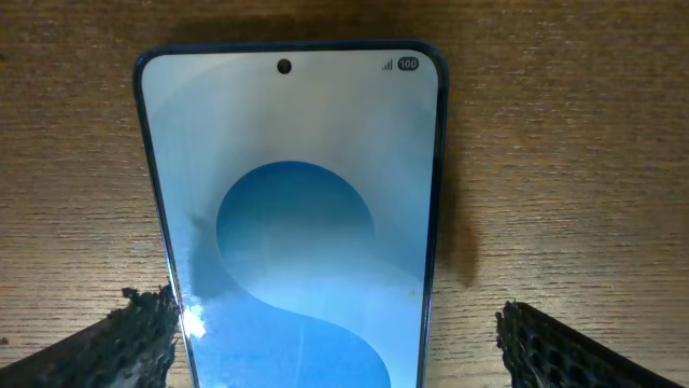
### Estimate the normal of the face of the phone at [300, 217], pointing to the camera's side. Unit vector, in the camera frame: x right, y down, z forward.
[-0.05, 0.33, -0.94]

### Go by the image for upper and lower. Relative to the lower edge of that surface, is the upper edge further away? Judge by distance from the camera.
no

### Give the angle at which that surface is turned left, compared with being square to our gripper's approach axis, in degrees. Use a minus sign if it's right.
2

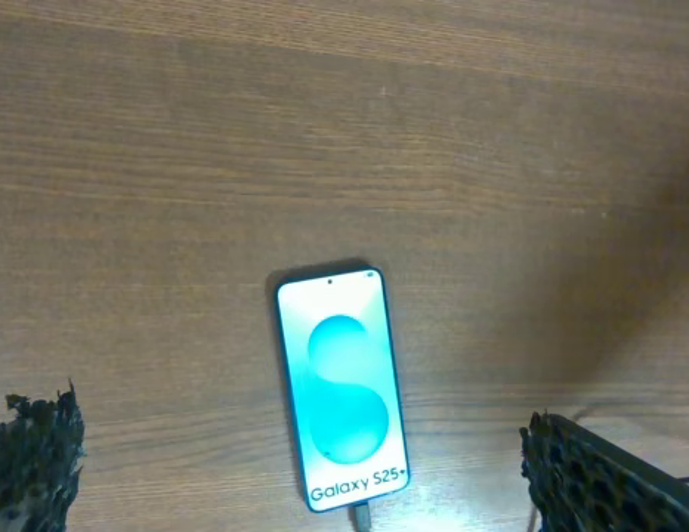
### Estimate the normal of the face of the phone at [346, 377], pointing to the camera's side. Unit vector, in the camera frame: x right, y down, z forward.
[0.29, 0.01, -0.96]

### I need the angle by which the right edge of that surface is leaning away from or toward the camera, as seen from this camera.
18 deg away

